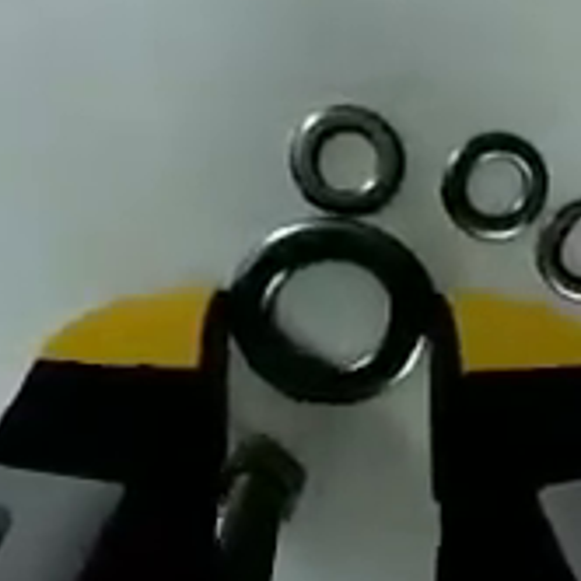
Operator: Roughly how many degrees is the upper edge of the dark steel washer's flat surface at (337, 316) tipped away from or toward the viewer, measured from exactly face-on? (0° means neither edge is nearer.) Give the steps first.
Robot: Normal (right, down, forward): [-0.06, 0.26, -0.96]
Result: 17° toward the viewer.
